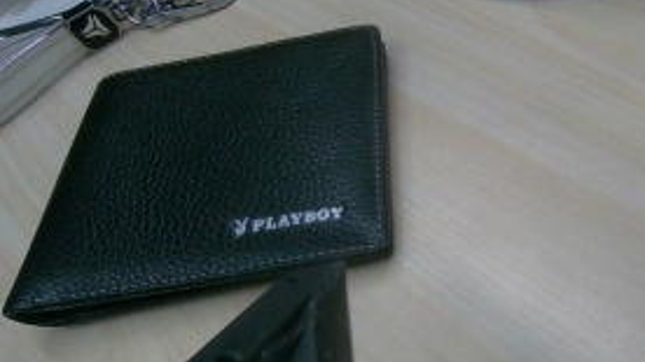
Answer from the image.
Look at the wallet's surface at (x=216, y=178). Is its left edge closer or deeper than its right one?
Deeper.

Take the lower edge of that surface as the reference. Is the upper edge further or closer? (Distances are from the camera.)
Further.

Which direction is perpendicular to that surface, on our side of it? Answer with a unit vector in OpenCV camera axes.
[-0.38, -0.58, -0.72]

